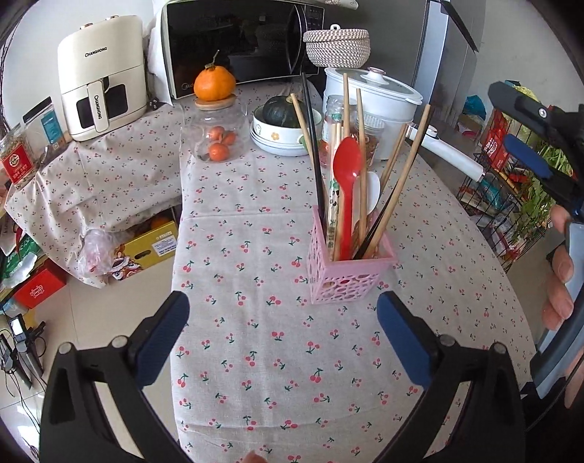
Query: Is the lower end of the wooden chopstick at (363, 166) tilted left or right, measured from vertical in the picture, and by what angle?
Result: 1° right
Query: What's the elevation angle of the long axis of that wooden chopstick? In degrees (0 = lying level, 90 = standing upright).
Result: 64°
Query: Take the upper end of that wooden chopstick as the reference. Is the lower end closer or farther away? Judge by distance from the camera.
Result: farther away
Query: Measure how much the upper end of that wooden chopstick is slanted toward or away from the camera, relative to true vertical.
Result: 19° away
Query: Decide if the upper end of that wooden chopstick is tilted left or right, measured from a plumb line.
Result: left
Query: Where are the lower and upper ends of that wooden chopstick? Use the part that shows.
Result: (361, 245) and (358, 88)
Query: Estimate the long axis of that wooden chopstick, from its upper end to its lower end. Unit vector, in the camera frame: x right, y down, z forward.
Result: (0.10, 0.89, 0.45)
